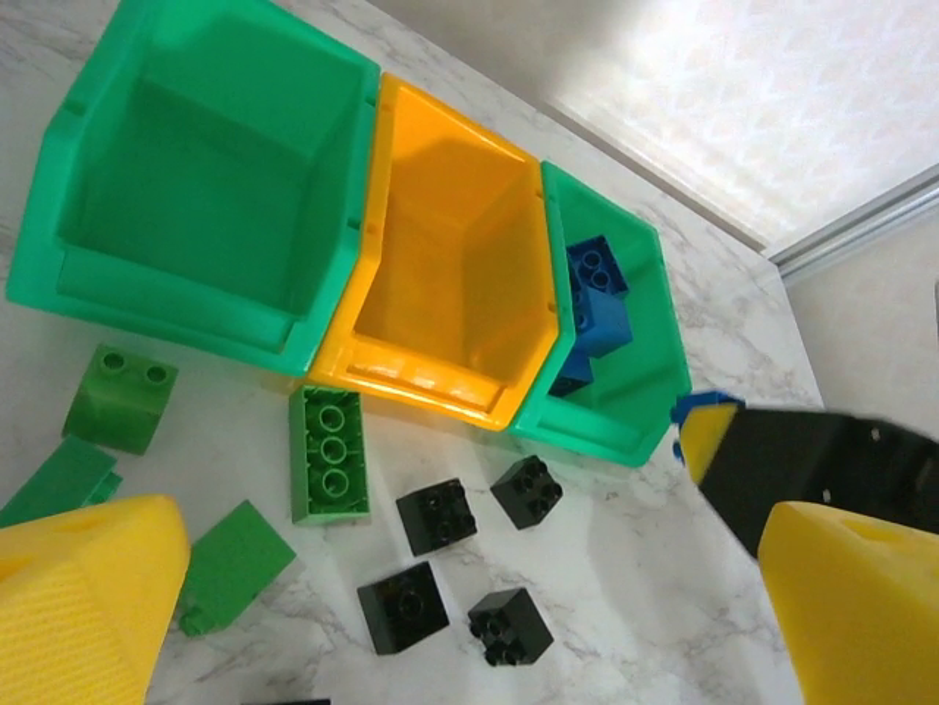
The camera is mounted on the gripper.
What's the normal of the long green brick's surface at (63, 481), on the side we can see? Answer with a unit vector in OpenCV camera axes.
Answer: (0.52, -0.46, -0.72)
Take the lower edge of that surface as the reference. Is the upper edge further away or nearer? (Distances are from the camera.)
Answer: further away
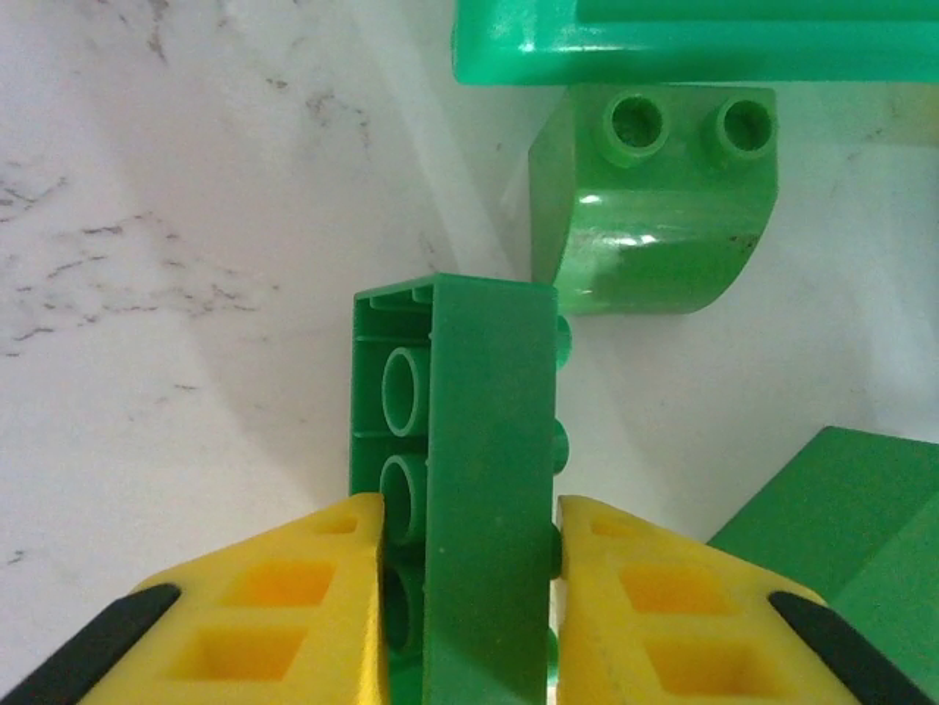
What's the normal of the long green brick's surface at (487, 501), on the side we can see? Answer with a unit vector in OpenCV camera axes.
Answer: (0.31, -0.01, -0.95)
